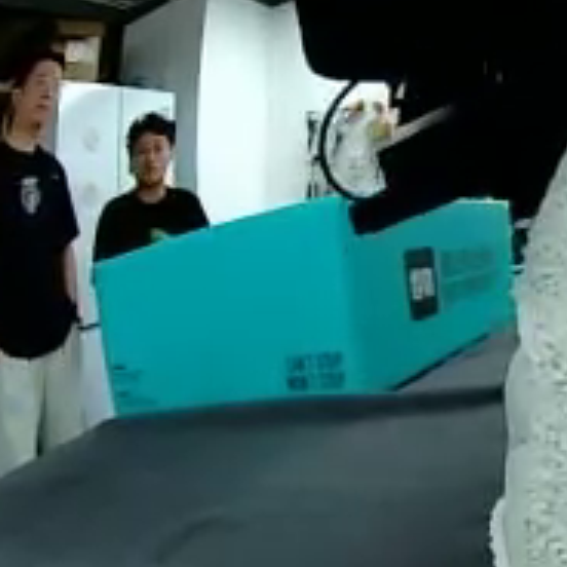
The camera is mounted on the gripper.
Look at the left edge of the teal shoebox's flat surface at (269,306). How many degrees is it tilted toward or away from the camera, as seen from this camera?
away by 39 deg

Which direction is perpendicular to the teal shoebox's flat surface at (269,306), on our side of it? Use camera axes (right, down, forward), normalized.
(-0.61, 0.11, -0.79)

